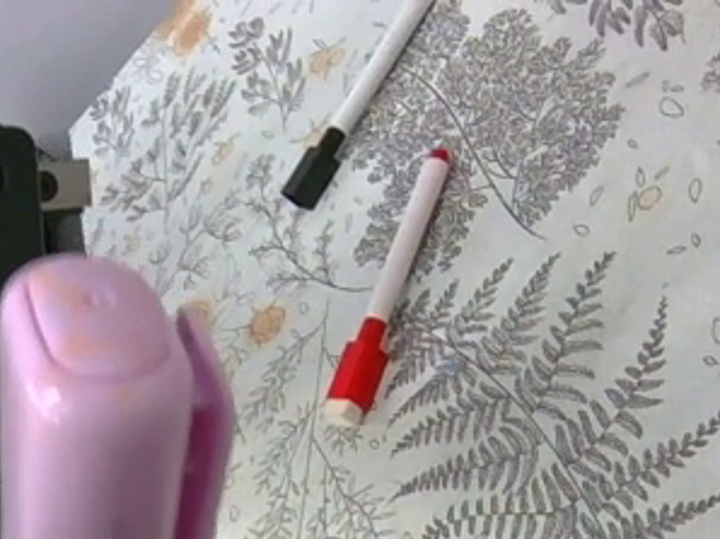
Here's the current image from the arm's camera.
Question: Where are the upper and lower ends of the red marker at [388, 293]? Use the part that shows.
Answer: [441, 149] and [338, 425]

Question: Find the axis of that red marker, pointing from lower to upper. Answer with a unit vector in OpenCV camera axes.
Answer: (0.30, -0.84, 0.45)

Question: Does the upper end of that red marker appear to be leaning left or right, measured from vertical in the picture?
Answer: right

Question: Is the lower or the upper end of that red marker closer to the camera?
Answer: lower

